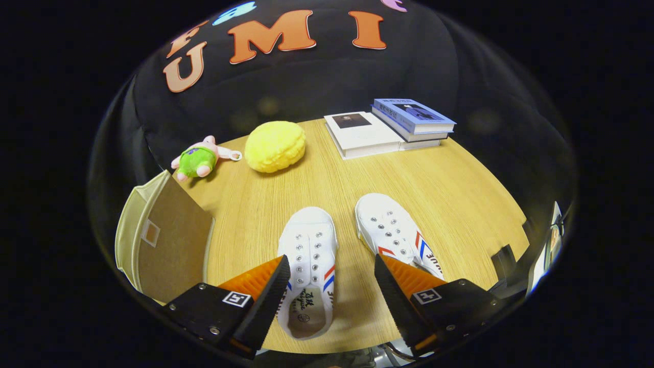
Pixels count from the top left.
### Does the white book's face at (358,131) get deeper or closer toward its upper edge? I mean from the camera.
Deeper.

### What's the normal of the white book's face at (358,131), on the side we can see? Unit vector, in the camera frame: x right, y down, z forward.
(-0.11, -0.69, -0.72)

